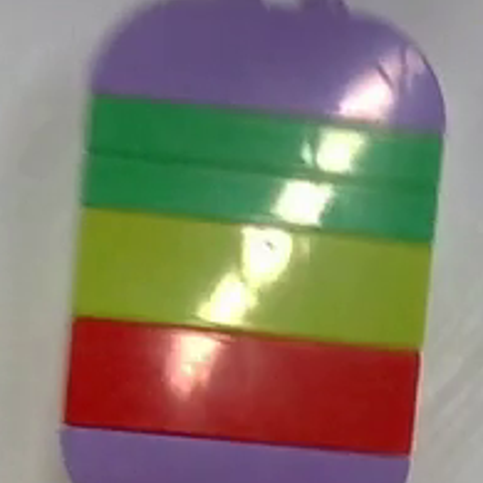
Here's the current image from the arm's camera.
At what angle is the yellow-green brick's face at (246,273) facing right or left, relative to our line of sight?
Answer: 4 degrees right
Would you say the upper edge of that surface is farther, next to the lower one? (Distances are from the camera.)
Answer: Yes
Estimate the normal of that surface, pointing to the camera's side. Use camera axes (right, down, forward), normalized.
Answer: [0.06, -0.21, -0.98]
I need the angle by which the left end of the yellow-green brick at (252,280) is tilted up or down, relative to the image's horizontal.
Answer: 6 degrees up
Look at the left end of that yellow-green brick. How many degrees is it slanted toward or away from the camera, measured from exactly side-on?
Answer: 3 degrees toward
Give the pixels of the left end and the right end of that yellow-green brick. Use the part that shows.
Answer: (77,263) and (427,298)
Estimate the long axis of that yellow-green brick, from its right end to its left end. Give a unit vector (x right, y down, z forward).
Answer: [-0.99, -0.10, -0.04]
